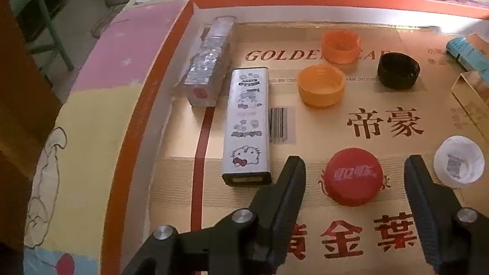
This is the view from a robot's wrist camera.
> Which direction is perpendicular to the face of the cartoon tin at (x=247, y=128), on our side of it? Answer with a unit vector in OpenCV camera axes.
[-0.13, -0.57, -0.81]
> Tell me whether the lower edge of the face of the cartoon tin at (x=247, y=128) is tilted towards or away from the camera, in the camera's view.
towards the camera
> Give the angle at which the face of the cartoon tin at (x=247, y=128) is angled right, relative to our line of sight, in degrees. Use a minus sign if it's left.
-9
